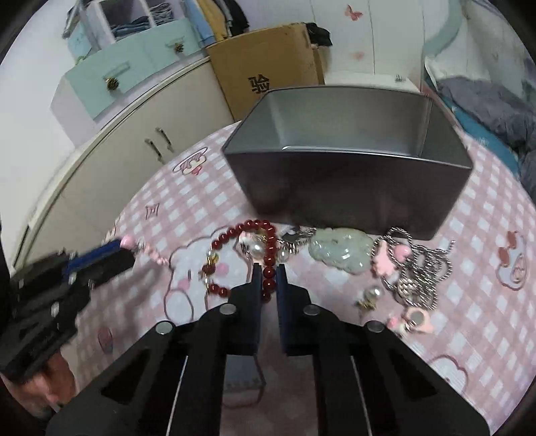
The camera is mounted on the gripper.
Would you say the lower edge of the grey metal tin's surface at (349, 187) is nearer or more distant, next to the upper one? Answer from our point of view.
More distant.
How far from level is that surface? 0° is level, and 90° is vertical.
90 degrees.
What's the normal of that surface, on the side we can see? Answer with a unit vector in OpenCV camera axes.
[-0.30, 0.81, -0.50]
